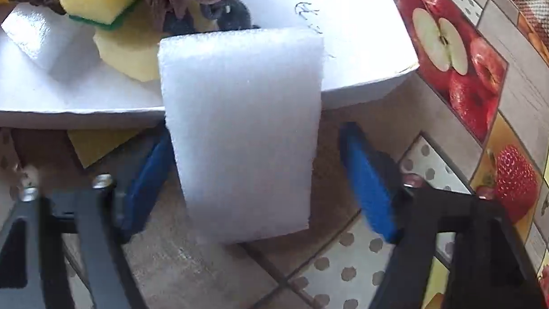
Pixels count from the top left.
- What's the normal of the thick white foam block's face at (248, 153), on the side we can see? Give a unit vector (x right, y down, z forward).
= (0.23, 0.61, -0.76)
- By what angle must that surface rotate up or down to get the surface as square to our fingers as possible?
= Turn it 2° up.
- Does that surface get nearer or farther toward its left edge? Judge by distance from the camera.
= Nearer.
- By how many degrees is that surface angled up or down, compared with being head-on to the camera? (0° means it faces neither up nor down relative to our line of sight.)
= 38° down.
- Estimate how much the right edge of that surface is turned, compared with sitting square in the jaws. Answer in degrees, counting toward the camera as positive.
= -10
